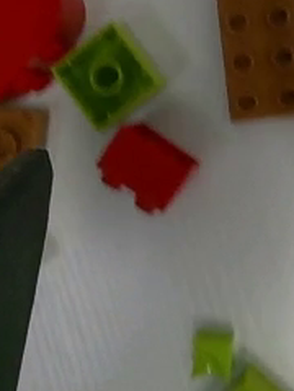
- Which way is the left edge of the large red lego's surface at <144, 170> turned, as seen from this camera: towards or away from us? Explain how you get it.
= Normal (right, down, forward): x=-0.21, y=0.14, z=-0.97
Result: away
